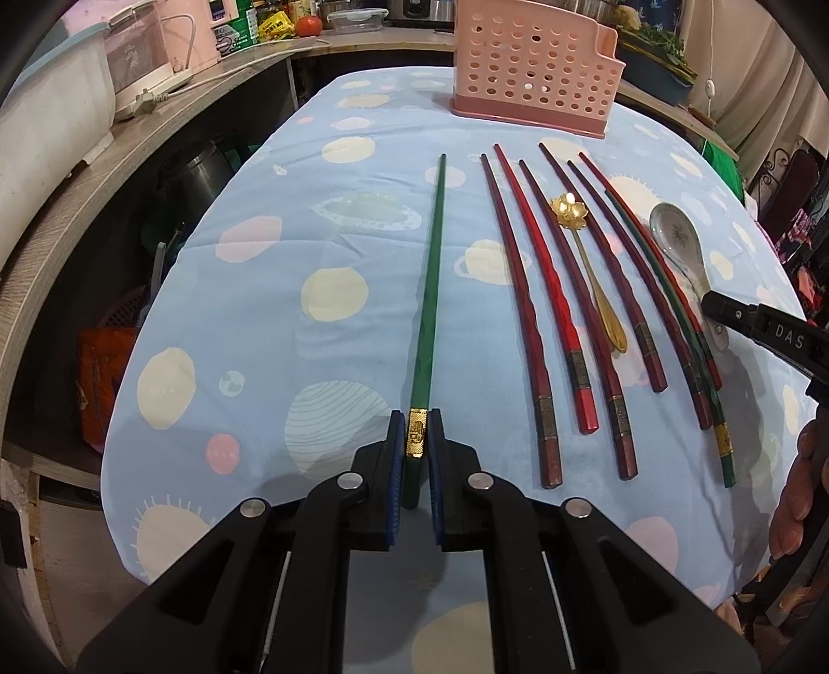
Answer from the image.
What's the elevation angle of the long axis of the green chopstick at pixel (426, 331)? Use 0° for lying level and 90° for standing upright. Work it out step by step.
Ends: upper (443, 153); lower (407, 508)
Axis, lower to upper (right, down, forward): [0.11, -0.87, 0.49]
Up: [0.00, -0.48, -0.88]
Result: 1°.

